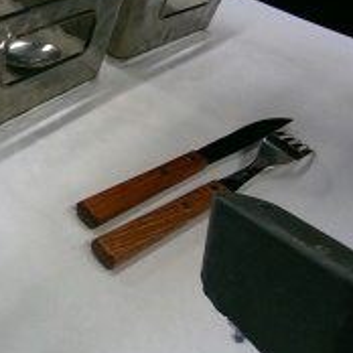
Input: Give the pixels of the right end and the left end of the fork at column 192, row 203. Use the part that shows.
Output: column 302, row 139 and column 97, row 259
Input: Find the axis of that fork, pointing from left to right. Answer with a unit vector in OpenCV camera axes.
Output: x=0.59, y=-0.33, z=0.74
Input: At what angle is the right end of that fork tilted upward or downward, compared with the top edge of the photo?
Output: upward by 30 deg
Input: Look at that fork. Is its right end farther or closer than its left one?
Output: farther
